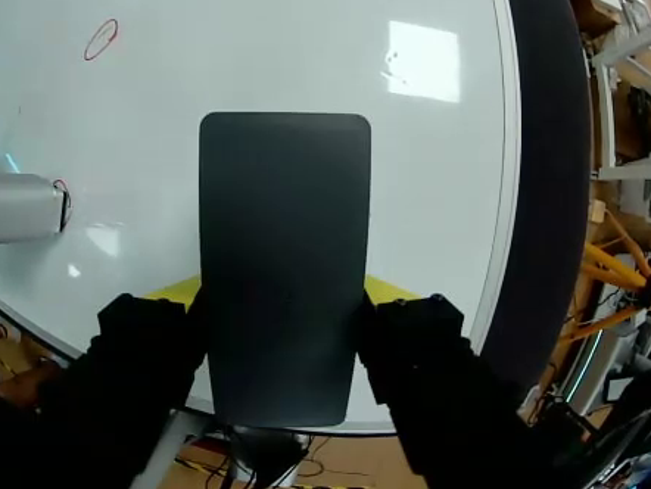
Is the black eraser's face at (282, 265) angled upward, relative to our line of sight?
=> no
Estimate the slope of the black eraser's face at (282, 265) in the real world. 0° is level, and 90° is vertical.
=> 7°
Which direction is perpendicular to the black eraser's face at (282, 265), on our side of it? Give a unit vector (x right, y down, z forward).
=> x=0.15, y=0.24, z=-0.96
